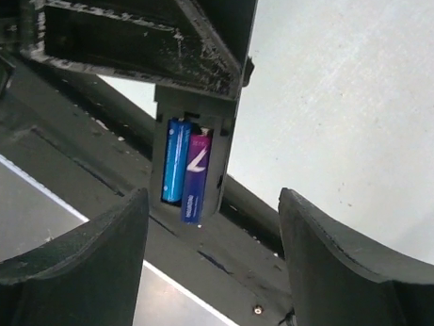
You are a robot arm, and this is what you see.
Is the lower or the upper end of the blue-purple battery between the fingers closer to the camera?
the upper end
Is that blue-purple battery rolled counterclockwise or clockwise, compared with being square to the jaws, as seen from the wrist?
CW
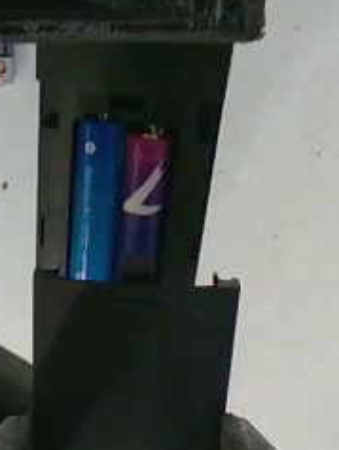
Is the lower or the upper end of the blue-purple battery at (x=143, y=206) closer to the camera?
the upper end
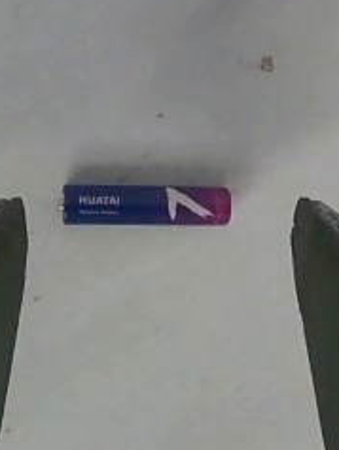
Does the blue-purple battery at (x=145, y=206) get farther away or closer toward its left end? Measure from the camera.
closer
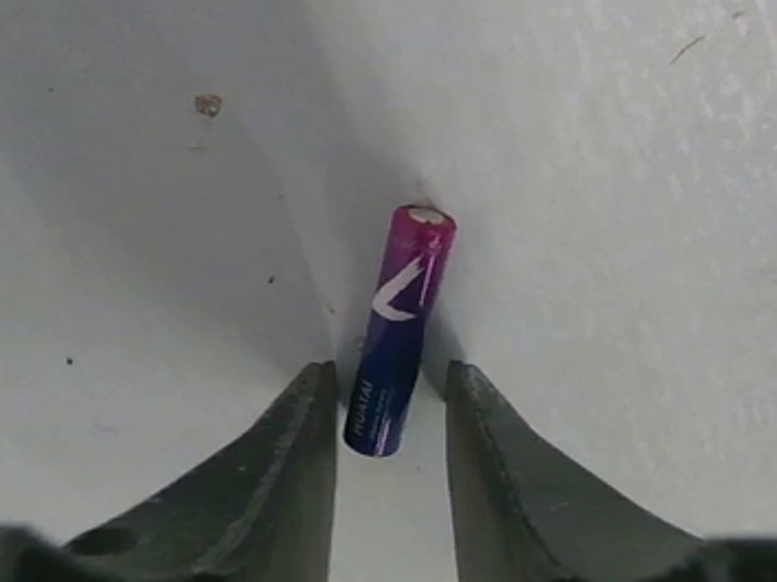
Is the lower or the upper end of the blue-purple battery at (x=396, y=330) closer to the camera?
the upper end
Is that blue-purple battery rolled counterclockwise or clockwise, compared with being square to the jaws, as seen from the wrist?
CW
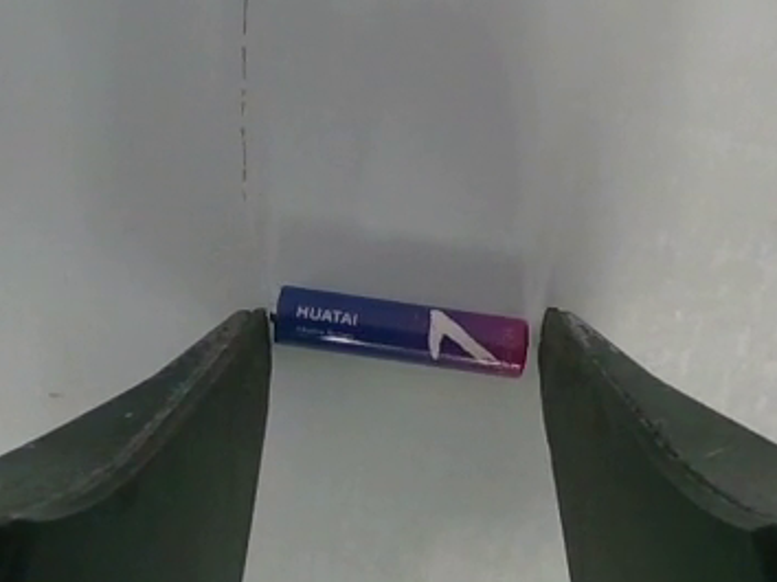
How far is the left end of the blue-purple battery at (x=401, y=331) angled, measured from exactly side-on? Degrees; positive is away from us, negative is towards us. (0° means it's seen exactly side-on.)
2
